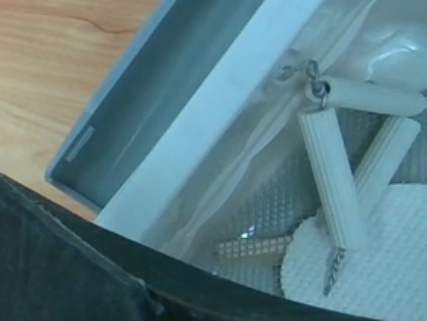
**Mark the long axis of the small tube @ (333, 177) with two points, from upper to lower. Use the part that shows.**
(315, 110) and (352, 248)

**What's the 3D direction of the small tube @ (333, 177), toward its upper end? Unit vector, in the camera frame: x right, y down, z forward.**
x=-0.20, y=-0.87, z=-0.45

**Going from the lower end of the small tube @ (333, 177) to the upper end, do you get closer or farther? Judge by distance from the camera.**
Closer

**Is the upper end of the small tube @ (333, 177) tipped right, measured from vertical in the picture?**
No

